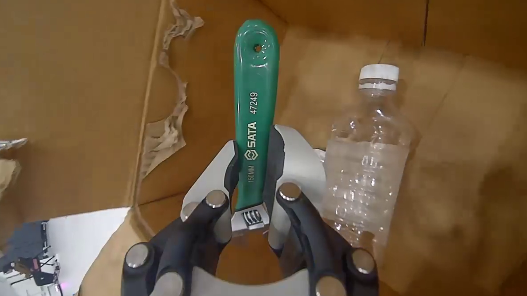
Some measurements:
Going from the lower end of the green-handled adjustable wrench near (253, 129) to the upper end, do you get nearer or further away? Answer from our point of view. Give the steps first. Ends: upper (260, 20); lower (247, 234)
Axis, lower to upper (right, down, forward): [0.07, -0.88, -0.47]
Result: Nearer.
